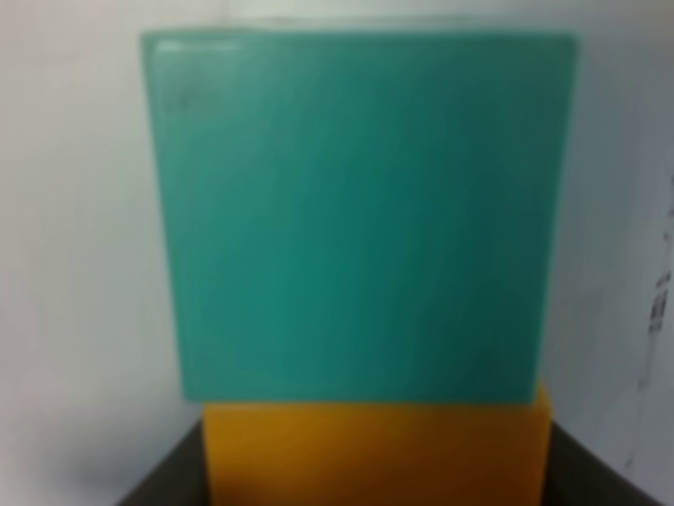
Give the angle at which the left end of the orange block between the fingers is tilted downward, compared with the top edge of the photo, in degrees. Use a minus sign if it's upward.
-1
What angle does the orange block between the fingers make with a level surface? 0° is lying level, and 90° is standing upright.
1°
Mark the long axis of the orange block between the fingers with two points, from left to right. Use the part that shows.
column 201, row 451 and column 555, row 458
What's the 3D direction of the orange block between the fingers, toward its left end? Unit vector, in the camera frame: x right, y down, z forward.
[-1.00, -0.02, 0.01]
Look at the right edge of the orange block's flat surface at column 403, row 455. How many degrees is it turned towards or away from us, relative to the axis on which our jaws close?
towards us by 2°
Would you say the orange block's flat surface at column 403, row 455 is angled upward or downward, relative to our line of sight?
downward
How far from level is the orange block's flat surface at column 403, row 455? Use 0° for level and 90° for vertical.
4°
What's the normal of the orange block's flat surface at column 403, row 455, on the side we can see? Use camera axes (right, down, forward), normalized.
[0.00, 0.32, -0.95]
